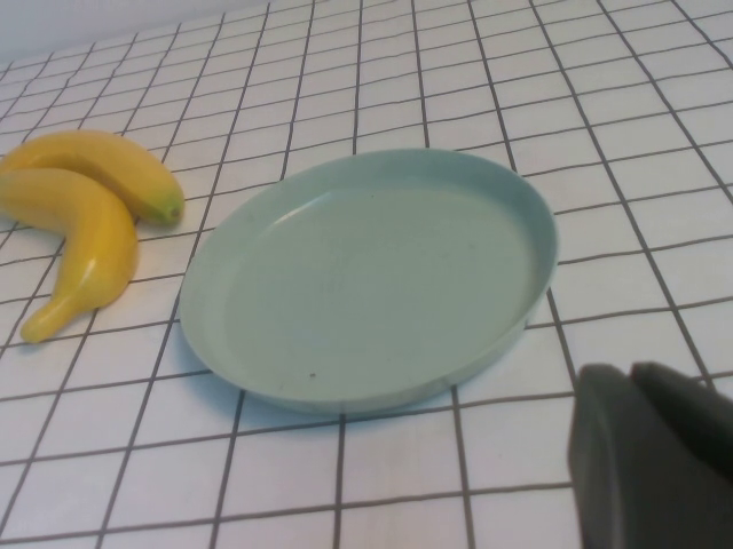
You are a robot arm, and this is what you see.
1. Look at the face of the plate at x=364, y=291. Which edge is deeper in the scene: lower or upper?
upper
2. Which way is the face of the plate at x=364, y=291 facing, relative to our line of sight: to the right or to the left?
left
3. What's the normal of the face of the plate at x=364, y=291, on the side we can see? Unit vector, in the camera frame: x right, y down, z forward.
(-0.20, -0.74, -0.64)
